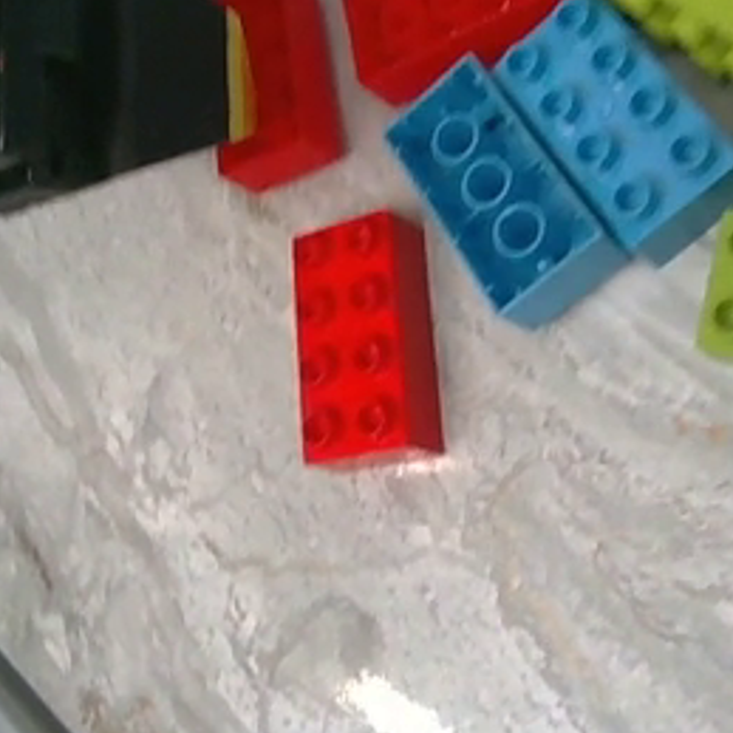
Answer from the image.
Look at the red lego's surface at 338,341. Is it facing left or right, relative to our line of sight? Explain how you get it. Normal (right, down, forward): x=-0.53, y=-0.19, z=-0.83
Result: left
